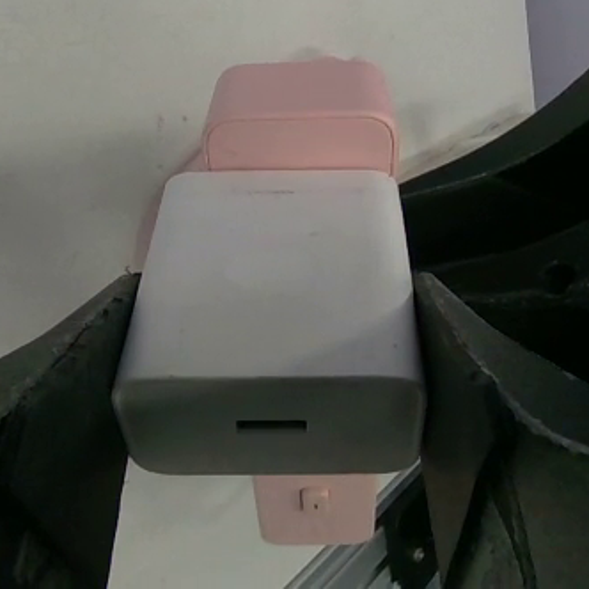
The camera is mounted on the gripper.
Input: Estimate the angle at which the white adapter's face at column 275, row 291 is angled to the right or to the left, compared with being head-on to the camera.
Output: 4° to the left
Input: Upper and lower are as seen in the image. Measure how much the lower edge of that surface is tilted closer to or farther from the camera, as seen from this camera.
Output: 41° closer to the camera
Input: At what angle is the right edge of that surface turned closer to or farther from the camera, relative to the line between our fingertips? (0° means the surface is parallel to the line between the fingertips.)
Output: 1° closer to the camera
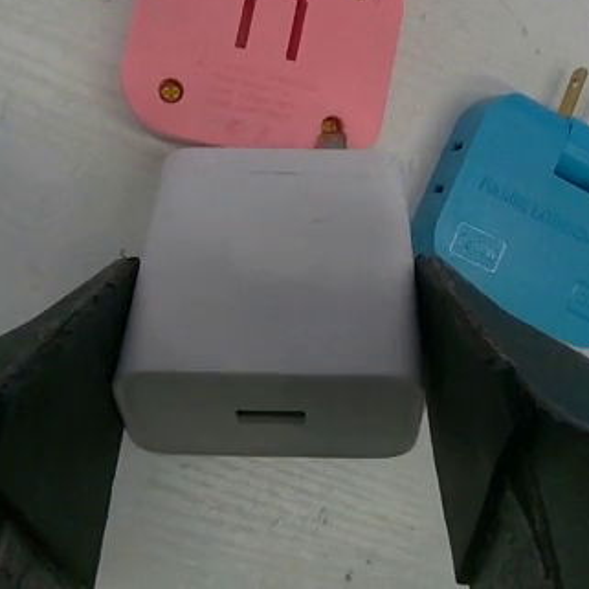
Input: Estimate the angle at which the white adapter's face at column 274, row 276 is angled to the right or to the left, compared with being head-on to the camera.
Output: 2° to the left
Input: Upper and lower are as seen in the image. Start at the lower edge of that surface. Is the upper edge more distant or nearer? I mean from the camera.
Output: more distant
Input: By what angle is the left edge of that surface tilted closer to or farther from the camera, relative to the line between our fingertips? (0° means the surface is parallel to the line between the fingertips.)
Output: 0°
